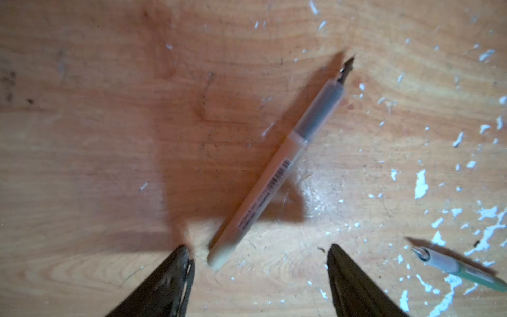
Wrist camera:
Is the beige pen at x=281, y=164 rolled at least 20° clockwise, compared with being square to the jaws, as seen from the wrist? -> Yes.
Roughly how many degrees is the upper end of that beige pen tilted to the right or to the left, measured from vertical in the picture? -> Right by 35°.
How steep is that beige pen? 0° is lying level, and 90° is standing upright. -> 1°.
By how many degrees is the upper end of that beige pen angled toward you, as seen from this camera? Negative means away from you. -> 15
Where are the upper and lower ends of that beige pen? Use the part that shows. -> x=354, y=58 and x=211, y=267
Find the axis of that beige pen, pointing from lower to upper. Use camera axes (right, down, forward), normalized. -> [0.55, -0.80, -0.24]
